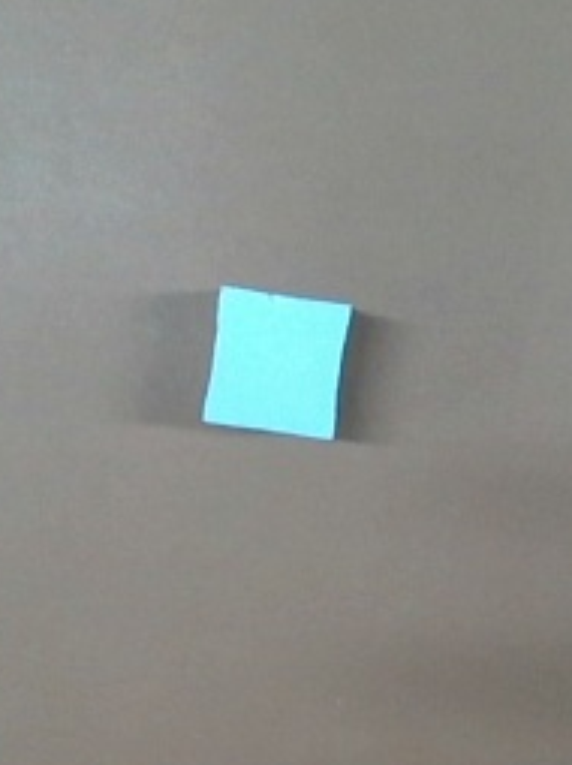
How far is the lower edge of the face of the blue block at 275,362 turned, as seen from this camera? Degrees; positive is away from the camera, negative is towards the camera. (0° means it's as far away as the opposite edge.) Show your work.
Normal (right, down, forward): [-0.01, 0.07, -1.00]
Result: 3
